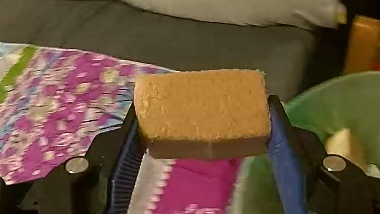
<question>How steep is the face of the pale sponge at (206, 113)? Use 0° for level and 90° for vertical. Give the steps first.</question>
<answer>Normal (right, down, forward): (-0.03, -0.39, -0.92)
Up: (-0.27, -0.52, -0.81)
Result: 17°</answer>
